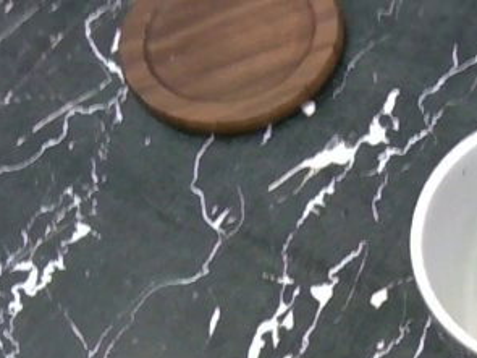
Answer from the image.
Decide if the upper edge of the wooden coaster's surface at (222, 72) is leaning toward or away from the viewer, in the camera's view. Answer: away
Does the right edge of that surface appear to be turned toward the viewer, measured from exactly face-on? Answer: yes
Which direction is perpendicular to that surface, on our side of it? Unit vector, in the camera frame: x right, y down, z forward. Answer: (-0.36, -0.59, -0.73)
